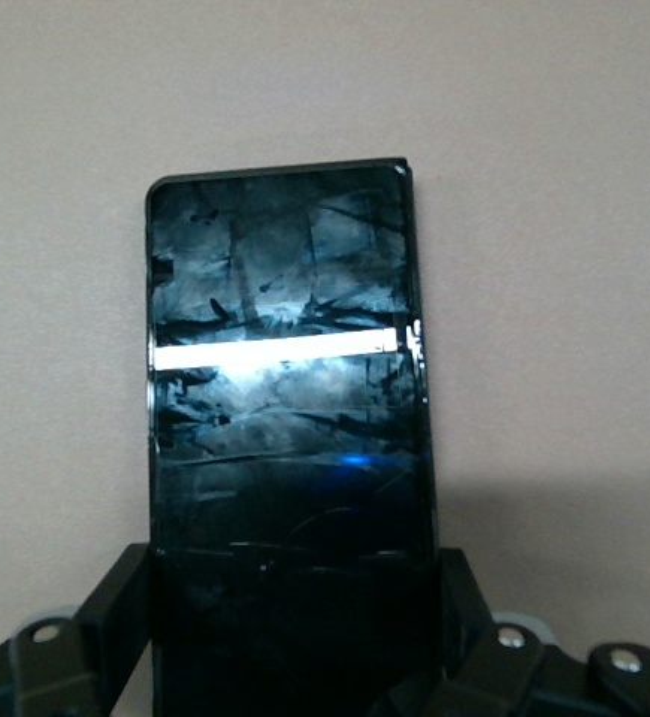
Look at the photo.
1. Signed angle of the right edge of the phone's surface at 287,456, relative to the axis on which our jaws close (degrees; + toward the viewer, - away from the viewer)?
4
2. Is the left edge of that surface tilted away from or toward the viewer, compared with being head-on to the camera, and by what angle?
away by 9°
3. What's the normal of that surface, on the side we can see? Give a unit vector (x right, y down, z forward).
x=-0.09, y=-0.11, z=-0.99
